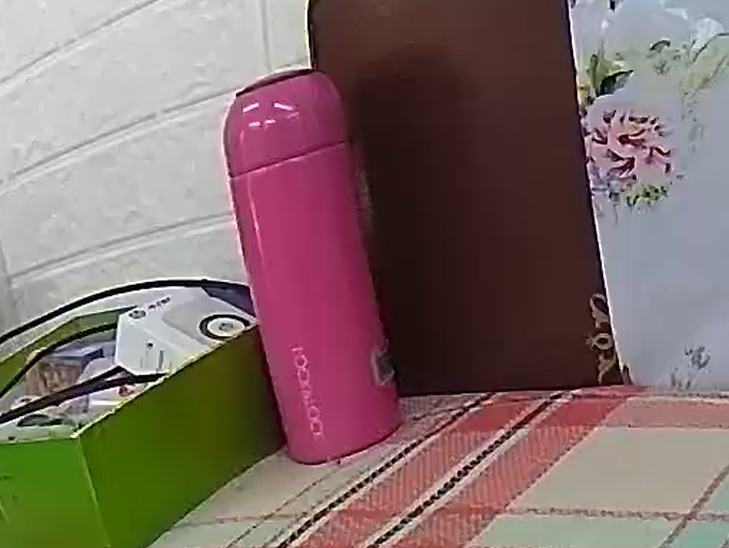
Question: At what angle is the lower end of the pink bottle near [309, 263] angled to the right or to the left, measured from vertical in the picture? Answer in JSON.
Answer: {"direction": "right", "degrees": 11}

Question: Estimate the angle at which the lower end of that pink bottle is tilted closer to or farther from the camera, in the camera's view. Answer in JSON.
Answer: {"direction": "farther", "degrees": 6}

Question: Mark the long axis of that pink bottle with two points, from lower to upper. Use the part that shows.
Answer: [354, 452] and [278, 73]

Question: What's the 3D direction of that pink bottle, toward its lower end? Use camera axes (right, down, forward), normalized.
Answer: [0.24, 0.96, 0.13]

